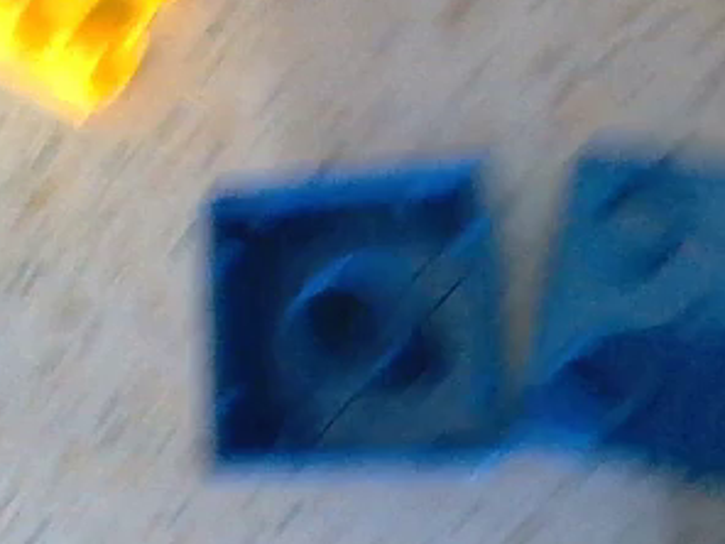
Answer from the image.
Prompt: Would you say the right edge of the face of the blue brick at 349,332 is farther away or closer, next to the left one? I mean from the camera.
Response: closer

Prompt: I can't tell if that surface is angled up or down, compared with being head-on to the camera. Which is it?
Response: up

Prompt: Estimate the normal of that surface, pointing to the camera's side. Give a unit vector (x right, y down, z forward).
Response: [-0.21, -0.20, -0.96]

